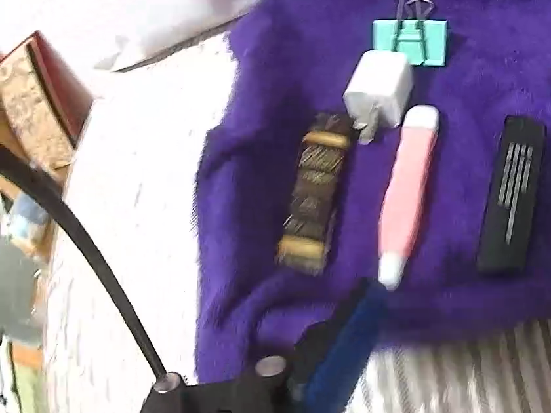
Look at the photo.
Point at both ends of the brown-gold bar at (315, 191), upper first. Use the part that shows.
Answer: (336, 111) and (300, 272)
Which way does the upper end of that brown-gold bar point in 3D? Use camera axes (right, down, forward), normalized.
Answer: (0.25, -0.90, 0.37)
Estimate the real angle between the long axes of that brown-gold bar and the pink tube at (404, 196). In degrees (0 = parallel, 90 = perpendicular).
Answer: 5°.
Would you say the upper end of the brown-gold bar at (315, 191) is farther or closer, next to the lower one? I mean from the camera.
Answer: Farther.
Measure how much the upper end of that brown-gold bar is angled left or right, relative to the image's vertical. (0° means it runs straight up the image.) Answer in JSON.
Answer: {"direction": "right", "degrees": 13}
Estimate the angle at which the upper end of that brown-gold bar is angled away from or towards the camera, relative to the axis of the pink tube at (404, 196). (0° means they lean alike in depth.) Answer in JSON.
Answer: {"direction": "away", "degrees": 4}
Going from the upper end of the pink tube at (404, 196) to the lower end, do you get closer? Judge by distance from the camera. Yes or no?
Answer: Yes.
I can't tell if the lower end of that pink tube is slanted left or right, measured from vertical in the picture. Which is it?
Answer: Left.
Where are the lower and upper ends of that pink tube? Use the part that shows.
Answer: (387, 289) and (425, 104)
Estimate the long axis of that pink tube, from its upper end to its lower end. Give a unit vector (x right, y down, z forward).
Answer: (-0.31, 0.90, -0.30)
